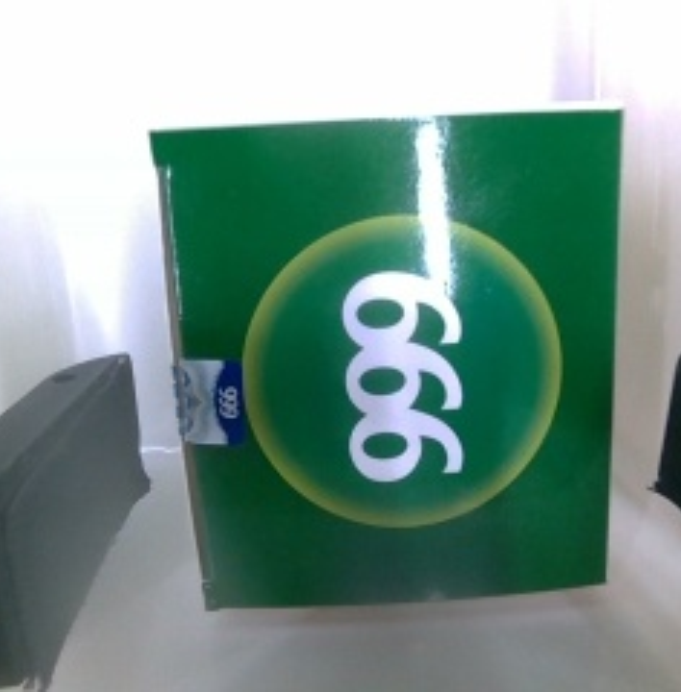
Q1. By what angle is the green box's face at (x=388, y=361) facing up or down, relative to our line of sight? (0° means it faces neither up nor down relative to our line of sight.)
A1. Down by 14 degrees

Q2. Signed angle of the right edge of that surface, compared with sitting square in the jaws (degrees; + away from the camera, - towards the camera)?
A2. 1

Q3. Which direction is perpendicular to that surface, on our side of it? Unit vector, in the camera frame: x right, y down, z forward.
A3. x=0.01, y=0.22, z=-0.97

